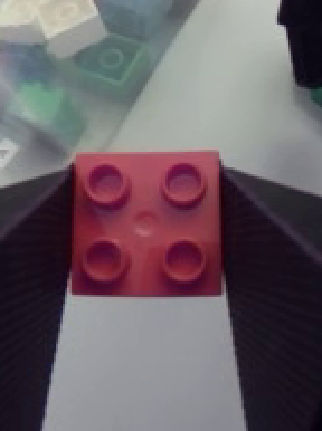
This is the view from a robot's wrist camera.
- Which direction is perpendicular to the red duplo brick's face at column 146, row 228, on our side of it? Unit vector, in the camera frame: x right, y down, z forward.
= (-0.04, -0.12, -0.99)
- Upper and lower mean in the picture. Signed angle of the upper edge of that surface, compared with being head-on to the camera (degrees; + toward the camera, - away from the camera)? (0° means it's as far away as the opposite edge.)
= -5
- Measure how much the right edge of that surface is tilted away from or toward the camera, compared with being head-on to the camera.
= Toward by 4°
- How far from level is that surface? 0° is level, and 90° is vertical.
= 19°
